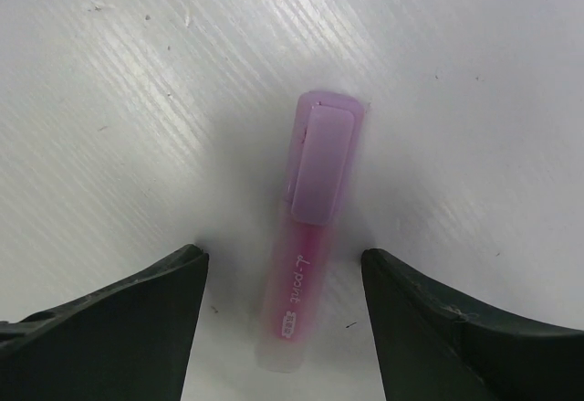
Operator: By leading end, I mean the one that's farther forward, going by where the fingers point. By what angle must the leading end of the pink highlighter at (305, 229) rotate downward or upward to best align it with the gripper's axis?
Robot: turn it down by 64°
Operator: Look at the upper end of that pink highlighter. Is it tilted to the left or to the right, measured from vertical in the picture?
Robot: right
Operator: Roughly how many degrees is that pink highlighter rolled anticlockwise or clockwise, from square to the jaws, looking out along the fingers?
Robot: clockwise by 10°
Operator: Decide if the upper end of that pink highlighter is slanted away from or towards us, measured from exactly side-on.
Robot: towards
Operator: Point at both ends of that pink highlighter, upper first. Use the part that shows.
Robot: (333, 93) and (276, 371)
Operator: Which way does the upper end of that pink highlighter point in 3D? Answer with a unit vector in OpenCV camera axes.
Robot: (0.17, -0.92, -0.37)
